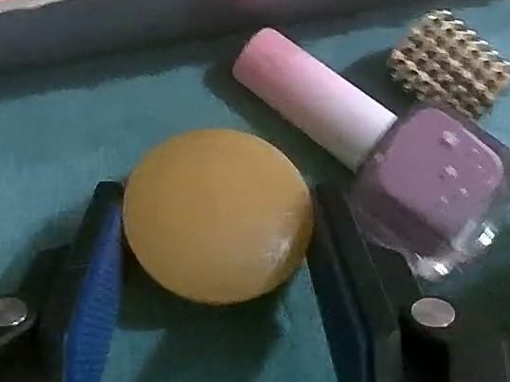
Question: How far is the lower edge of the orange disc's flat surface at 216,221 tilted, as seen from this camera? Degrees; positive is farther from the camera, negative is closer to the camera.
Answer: -18

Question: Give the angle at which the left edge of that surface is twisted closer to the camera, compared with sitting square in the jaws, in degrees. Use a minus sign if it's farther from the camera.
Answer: 5

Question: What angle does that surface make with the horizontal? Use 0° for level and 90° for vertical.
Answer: 3 degrees.

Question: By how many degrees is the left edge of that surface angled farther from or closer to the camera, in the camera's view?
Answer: 6 degrees closer.

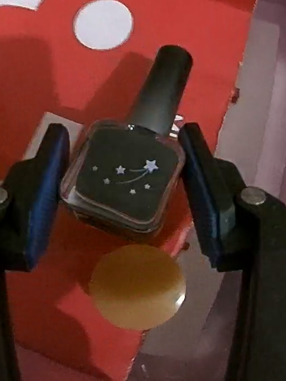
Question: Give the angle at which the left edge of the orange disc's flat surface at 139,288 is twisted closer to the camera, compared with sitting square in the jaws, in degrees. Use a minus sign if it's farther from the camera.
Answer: -7

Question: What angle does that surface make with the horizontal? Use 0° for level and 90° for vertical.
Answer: 4 degrees.

